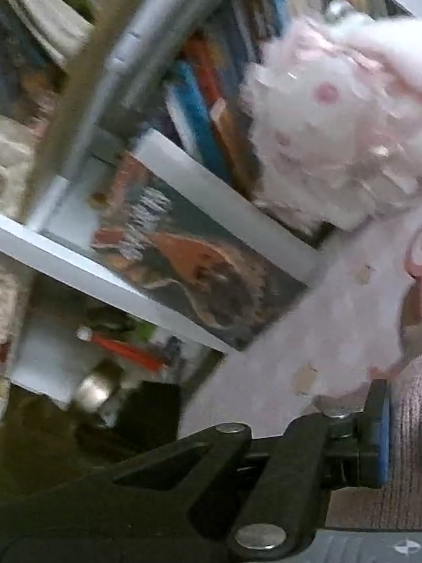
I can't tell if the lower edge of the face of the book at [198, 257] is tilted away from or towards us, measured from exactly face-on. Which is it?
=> Away.
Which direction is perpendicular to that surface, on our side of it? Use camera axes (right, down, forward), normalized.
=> [-0.41, 0.67, -0.63]
